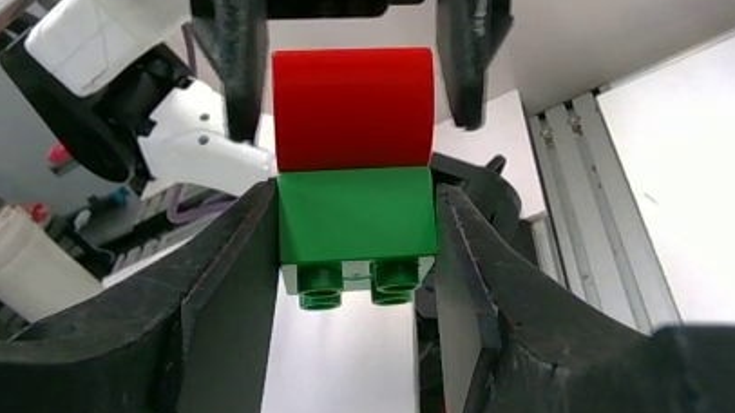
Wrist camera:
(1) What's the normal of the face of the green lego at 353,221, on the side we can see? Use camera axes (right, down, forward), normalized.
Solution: x=0.05, y=-0.30, z=-0.95
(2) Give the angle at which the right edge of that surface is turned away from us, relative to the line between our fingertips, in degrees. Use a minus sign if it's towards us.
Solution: 4
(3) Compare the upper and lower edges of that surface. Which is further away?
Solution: The upper edge
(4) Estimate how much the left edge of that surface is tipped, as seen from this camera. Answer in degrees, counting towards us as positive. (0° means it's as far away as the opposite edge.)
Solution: 2
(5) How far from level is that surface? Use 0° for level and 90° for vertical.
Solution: 47°
